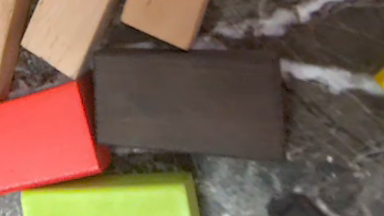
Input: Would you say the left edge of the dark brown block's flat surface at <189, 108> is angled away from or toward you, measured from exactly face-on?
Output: Away from me.
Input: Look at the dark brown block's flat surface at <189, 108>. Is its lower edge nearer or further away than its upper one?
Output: Further away.
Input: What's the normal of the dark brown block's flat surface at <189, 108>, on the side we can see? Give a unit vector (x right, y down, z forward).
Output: x=-0.17, y=0.22, z=-0.96
